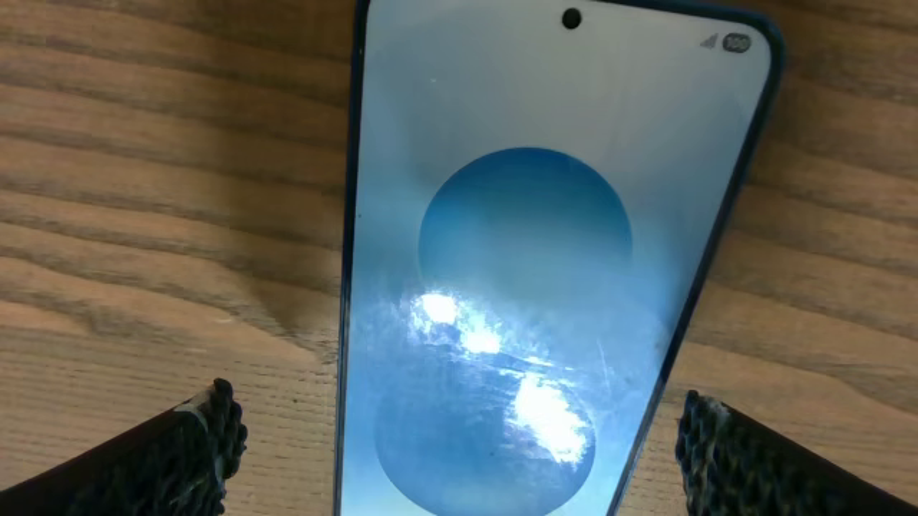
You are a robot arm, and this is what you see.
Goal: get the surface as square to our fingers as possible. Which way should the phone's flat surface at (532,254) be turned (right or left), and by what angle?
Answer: Turn it 3° right.
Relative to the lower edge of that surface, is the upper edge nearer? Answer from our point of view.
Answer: Yes.
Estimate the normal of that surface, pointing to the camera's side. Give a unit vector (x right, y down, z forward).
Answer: (-0.06, 0.37, -0.93)
